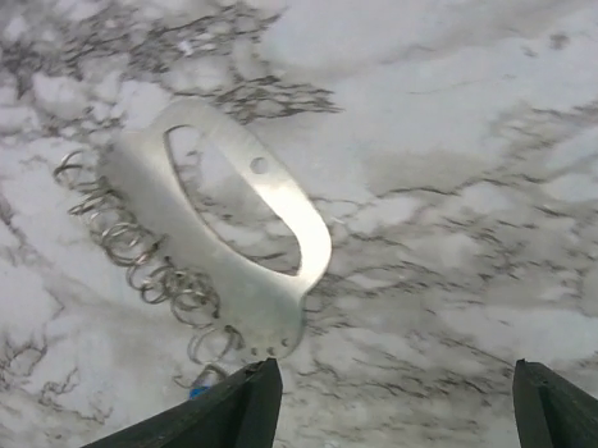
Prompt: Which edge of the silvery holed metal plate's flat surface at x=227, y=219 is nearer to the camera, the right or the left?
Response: The right edge.

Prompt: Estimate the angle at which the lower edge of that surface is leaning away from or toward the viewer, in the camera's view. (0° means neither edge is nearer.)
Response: 7 deg toward the viewer.

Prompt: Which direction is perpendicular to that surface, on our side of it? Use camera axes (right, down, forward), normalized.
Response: x=-0.44, y=-0.11, z=-0.89

